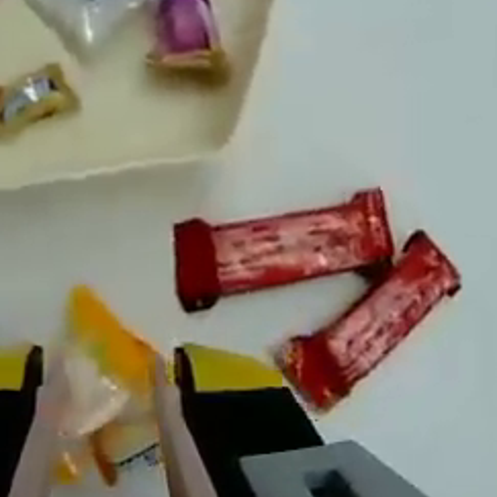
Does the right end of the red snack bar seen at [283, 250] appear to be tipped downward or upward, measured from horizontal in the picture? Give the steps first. Ends: right [390, 229]; left [174, 267]
Result: Up.
